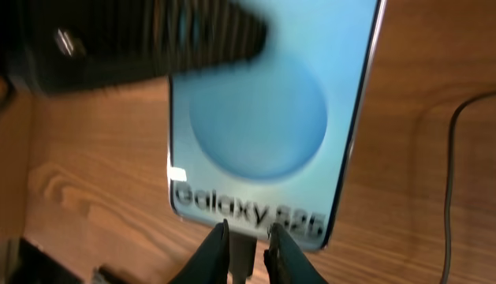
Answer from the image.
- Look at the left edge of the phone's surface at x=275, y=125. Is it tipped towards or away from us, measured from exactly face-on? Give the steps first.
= Normal (right, down, forward): x=-0.28, y=0.20, z=-0.94
Result: Away.
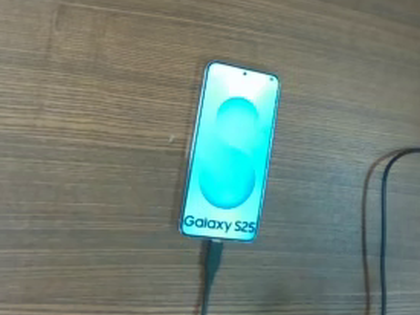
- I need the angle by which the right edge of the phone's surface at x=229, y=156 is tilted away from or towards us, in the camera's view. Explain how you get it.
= Normal (right, down, forward): x=0.33, y=0.08, z=-0.94
Result: 21° away.
